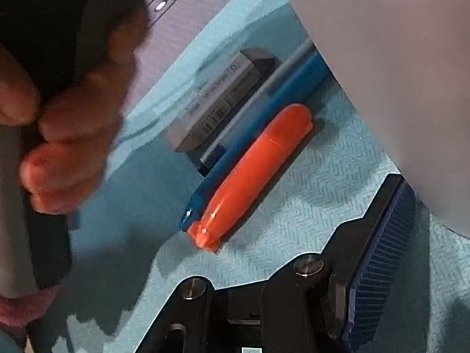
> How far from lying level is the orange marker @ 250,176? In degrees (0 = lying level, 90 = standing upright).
1°
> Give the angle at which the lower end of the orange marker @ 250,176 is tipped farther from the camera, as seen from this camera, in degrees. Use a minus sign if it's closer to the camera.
1
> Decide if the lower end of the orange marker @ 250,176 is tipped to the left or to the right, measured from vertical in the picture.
Left
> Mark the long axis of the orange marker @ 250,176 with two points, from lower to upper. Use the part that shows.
198,247 and 305,106
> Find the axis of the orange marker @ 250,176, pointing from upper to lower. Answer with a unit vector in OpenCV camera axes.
x=-0.64, y=0.77, z=0.03
